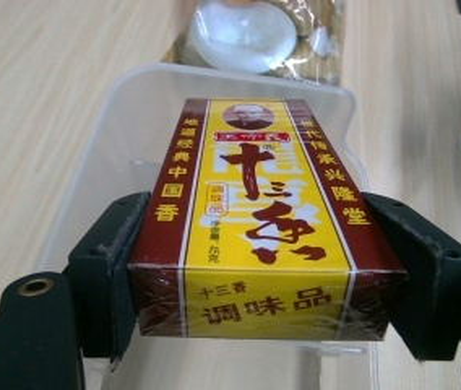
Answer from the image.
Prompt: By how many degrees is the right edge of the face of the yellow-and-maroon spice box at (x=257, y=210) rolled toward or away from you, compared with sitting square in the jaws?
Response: 1° away

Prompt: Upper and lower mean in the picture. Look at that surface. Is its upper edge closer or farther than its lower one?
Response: farther

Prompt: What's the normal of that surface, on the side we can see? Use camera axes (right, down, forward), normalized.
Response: (0.03, -0.81, -0.59)

